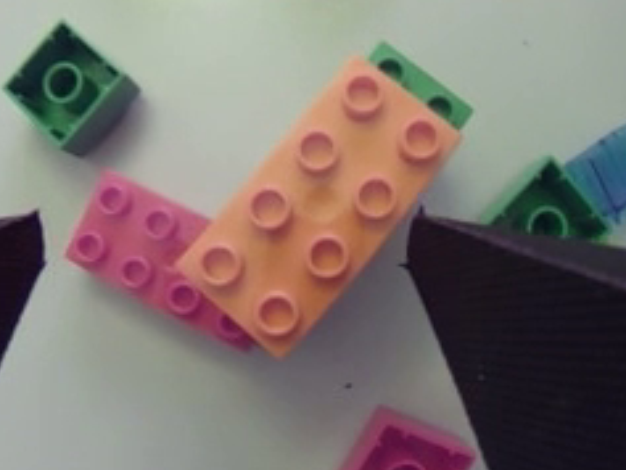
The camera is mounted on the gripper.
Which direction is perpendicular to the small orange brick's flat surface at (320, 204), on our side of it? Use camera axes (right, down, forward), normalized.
x=0.03, y=0.01, z=-1.00

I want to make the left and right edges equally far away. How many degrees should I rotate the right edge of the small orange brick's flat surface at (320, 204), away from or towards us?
turn it 3 degrees towards us

